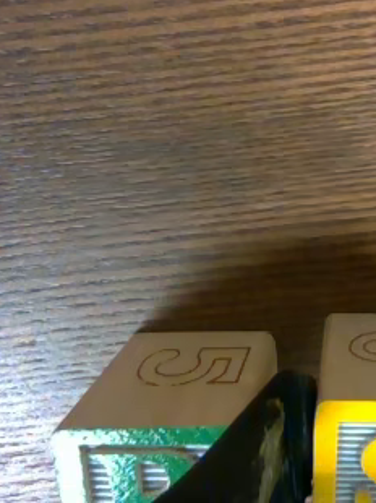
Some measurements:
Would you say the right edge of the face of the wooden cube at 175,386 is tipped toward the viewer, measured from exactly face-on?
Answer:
Yes.
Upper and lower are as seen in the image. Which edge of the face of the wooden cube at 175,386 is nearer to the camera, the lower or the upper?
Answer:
The lower edge.
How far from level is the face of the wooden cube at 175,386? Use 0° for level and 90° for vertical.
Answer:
87°.
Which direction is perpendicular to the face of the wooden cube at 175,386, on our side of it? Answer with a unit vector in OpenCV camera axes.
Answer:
(-0.09, -0.93, -0.36)
